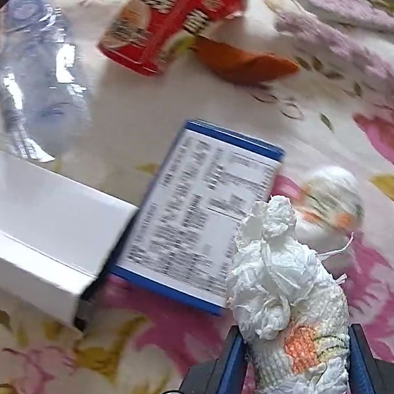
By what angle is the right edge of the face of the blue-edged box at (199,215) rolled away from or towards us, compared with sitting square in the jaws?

13° away

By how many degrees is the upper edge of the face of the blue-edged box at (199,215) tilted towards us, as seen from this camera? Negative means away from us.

-22

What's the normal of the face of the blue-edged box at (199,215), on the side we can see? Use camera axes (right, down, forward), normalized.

[-0.02, -0.42, -0.91]

